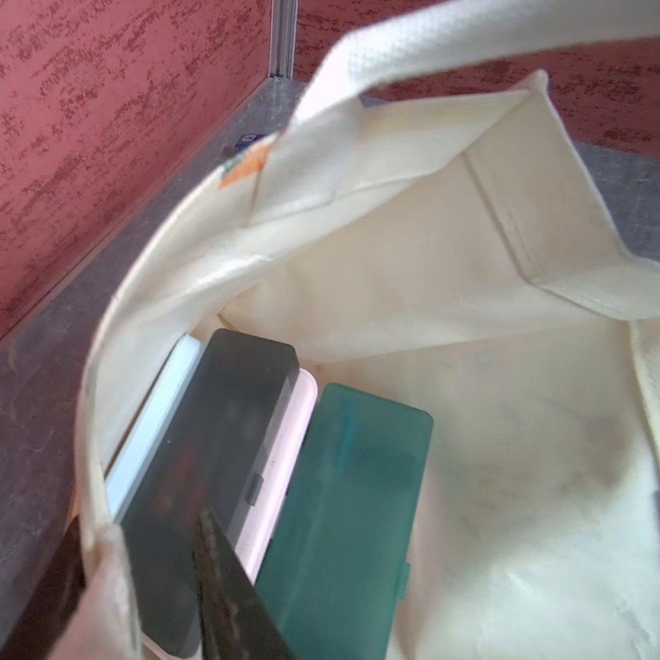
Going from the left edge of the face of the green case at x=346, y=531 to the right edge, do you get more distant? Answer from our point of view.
Yes.
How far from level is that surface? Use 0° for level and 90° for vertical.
3 deg.
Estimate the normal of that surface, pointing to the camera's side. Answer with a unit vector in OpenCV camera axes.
[0.20, -0.50, -0.84]
